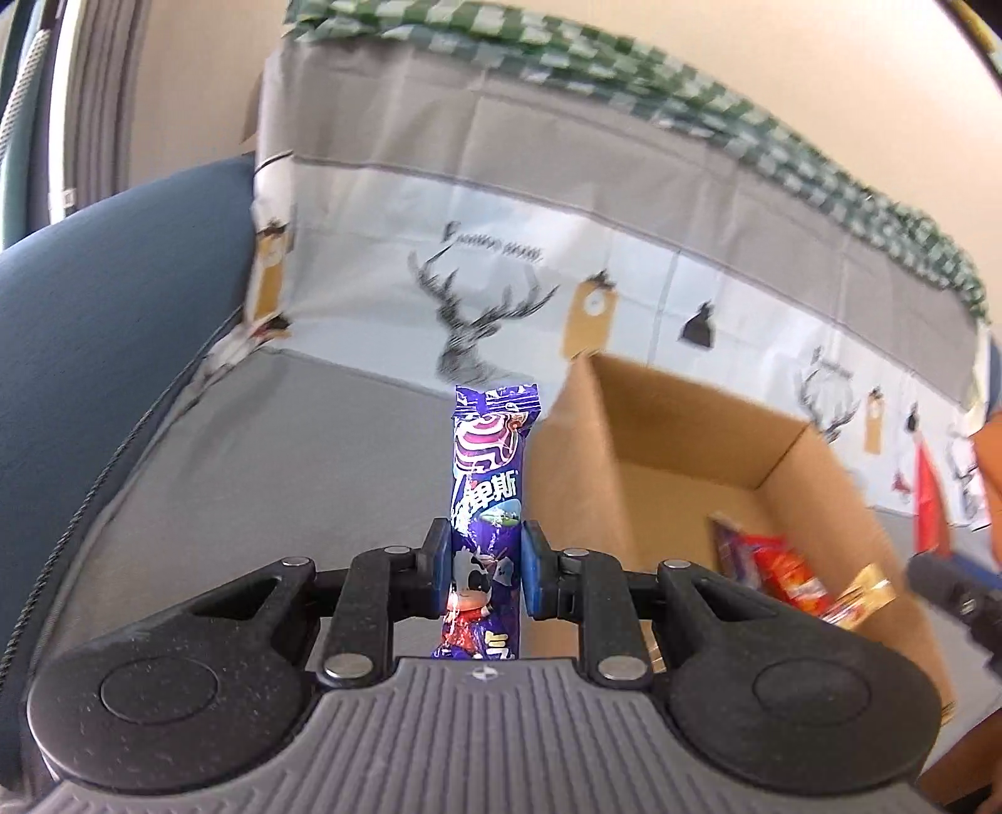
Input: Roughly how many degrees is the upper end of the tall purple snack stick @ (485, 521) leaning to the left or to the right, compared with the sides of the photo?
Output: 1° right
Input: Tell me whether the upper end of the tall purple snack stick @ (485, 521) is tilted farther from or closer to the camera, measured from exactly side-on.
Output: Farther
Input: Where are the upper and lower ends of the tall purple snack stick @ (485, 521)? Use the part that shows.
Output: (487, 382) and (482, 660)
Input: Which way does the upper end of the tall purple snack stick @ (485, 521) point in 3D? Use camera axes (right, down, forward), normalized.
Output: [0.00, -0.87, 0.49]
